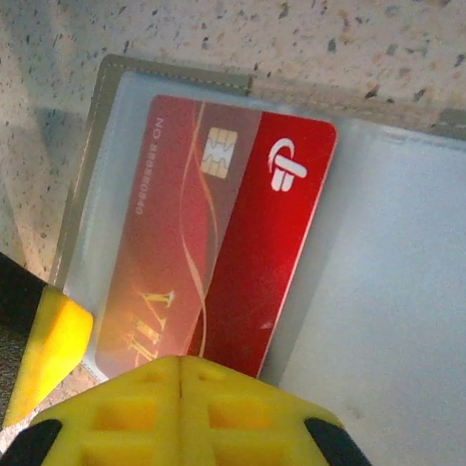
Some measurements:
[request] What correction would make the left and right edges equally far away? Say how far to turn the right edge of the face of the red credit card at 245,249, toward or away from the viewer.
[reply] turn it away from the viewer by 30°
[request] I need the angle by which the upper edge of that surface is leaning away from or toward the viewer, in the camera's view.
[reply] away by 2°
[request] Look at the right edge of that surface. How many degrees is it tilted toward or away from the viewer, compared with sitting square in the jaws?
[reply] toward by 39°
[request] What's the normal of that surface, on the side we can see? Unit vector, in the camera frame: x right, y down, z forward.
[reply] [-0.53, -0.07, -0.85]
